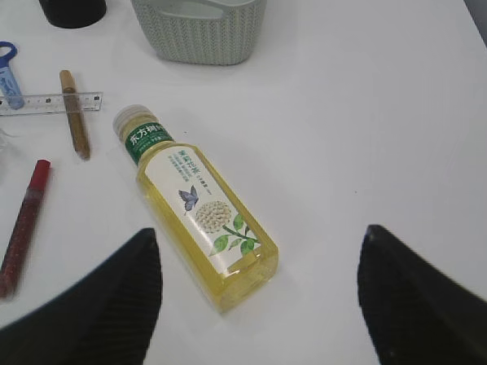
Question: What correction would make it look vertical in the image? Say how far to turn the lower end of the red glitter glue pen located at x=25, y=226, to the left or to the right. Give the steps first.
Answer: Ends: lower x=3, y=298; upper x=45, y=160
Result: turn it right by 17 degrees

